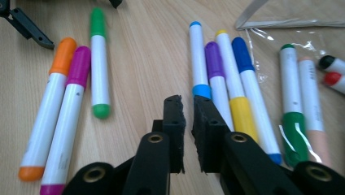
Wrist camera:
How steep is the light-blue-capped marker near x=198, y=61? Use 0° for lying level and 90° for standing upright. 1°
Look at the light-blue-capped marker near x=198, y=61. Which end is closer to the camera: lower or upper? the lower end
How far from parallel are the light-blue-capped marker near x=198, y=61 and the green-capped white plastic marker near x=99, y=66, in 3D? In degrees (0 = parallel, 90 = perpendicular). 12°
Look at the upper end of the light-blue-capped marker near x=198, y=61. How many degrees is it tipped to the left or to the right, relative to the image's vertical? to the left by 5°
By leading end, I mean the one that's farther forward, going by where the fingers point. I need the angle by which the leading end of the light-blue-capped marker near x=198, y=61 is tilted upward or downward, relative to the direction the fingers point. upward by 45°
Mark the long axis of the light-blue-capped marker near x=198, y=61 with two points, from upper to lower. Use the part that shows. x=195, y=21 and x=202, y=99
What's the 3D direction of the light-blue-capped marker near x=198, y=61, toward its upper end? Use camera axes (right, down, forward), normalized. [0.00, -0.89, 0.46]
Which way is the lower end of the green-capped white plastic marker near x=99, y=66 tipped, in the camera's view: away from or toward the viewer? toward the viewer
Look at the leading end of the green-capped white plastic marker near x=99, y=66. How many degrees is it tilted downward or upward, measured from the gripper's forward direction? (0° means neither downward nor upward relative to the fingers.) upward by 46°
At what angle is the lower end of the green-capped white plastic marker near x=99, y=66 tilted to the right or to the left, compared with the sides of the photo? to the right by 2°
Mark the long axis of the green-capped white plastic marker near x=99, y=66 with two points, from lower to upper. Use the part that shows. x=101, y=118 and x=96, y=8
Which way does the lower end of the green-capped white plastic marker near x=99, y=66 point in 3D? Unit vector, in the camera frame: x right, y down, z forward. [0.21, 0.88, -0.43]
